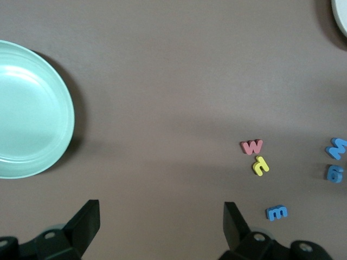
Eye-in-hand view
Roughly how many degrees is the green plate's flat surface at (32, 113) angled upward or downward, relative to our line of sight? 8° downward.
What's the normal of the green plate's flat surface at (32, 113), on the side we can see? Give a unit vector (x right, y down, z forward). x=0.05, y=0.18, z=-0.98
